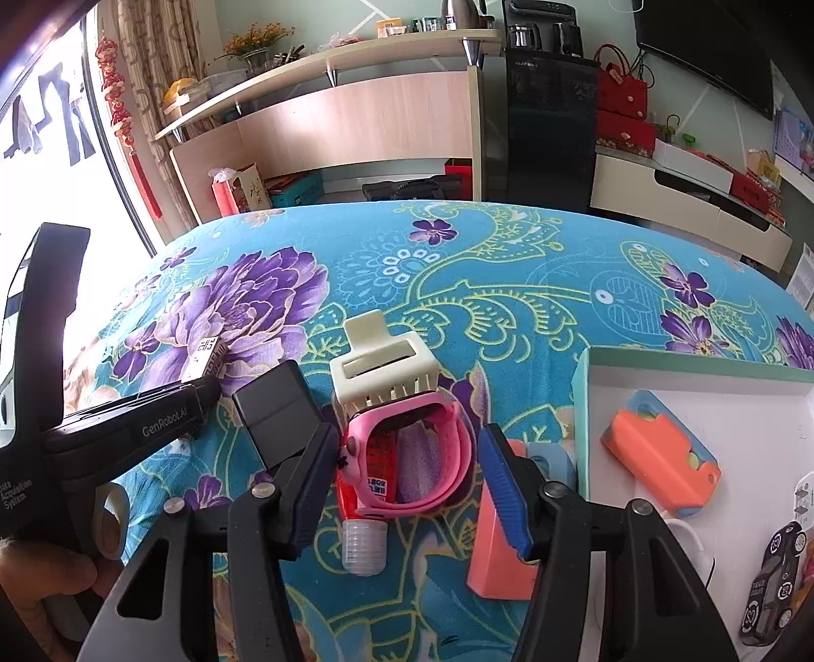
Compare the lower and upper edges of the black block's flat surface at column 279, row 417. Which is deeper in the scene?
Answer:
Upper
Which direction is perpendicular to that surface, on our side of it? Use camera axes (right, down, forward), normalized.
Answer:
(-0.05, -0.60, -0.80)
